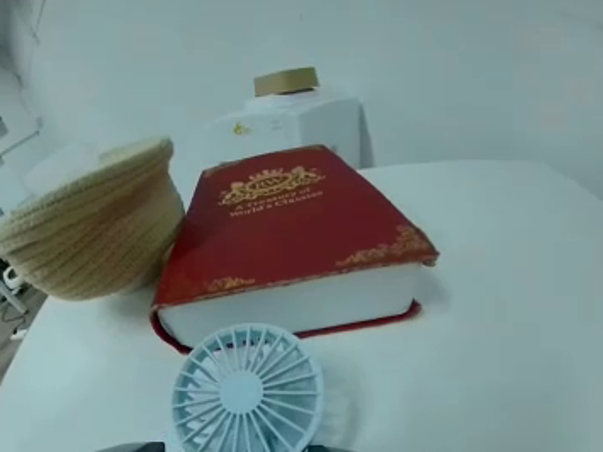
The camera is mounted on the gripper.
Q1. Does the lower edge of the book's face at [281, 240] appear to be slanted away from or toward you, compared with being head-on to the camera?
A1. Toward me.

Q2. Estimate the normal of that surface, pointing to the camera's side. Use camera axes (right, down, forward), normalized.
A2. [-0.10, -0.85, -0.51]

